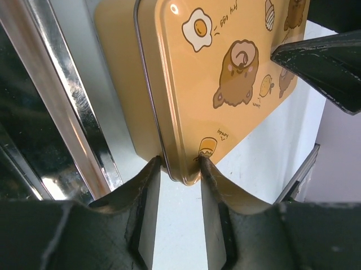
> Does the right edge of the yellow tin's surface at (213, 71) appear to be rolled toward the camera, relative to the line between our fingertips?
no
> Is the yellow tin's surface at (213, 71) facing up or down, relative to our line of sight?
down
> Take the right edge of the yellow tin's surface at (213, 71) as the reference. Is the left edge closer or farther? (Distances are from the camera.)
closer
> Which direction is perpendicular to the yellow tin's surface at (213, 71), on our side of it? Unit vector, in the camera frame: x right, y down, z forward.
(0.72, 0.31, -0.63)
